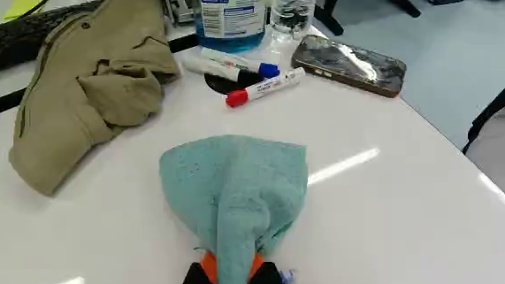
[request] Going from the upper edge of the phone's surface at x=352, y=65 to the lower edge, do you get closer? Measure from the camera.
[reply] yes
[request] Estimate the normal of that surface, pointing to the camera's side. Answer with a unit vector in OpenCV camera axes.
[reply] (0.08, -0.66, -0.75)
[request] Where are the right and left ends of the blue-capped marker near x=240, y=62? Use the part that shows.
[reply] x=279, y=73 and x=201, y=52
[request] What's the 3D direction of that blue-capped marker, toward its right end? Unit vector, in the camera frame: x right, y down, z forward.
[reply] (0.94, 0.30, -0.16)
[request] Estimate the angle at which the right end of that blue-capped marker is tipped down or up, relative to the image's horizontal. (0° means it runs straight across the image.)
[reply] 15 degrees down
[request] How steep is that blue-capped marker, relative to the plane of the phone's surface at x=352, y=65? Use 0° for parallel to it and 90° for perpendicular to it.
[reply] 1 degree
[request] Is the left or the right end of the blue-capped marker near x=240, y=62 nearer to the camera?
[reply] the right end
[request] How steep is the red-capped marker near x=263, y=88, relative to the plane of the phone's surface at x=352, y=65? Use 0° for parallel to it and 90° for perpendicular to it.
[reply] 1 degree
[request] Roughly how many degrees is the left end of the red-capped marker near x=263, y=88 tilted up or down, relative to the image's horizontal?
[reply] 21 degrees down
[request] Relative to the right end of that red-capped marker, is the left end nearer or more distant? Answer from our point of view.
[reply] nearer
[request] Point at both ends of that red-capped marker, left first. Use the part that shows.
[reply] x=226, y=102 and x=304, y=73
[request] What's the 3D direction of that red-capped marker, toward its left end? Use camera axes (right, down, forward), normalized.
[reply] (-0.87, 0.33, -0.36)
